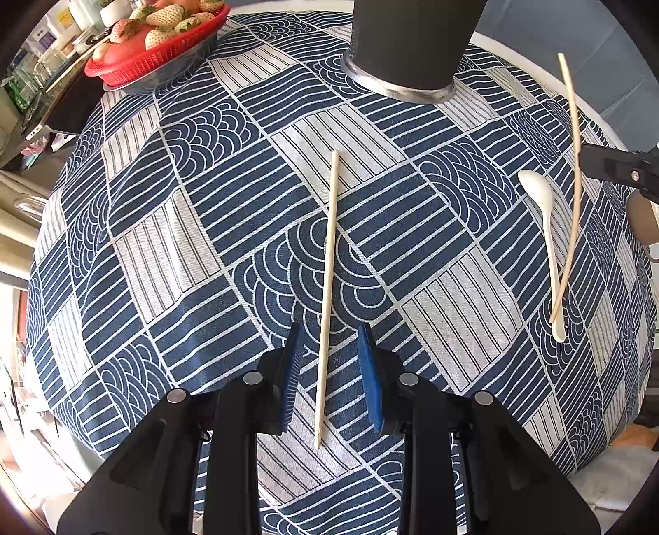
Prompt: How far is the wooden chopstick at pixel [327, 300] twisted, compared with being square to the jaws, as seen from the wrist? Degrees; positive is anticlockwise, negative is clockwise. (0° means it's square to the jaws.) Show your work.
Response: Ends: upper [336, 148]; lower [317, 450]
Axis, lower to upper (right, down, forward): x=0.06, y=-0.98, z=0.21
Fingers: x=-0.01, y=-0.26, z=0.96
Result: -4

